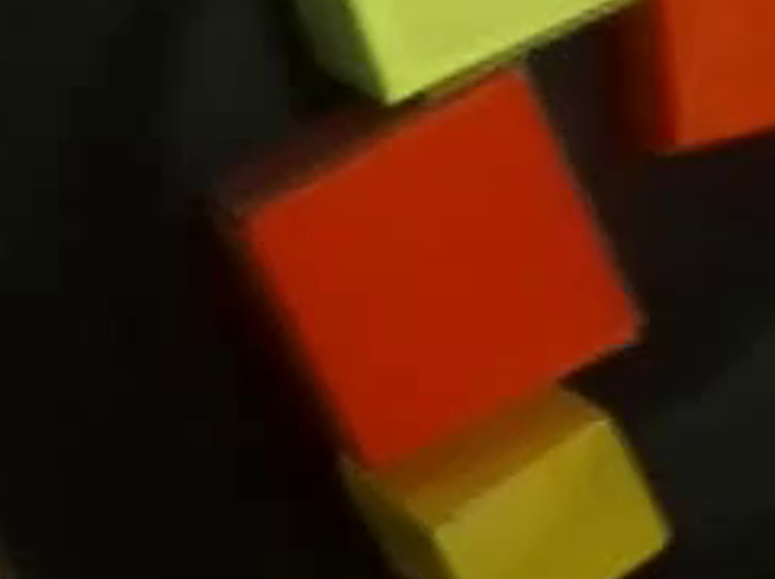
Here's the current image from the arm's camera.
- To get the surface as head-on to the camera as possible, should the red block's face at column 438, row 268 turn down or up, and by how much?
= Turn it 14° up
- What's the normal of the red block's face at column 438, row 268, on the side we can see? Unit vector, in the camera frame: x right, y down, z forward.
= x=0.19, y=0.24, z=-0.95
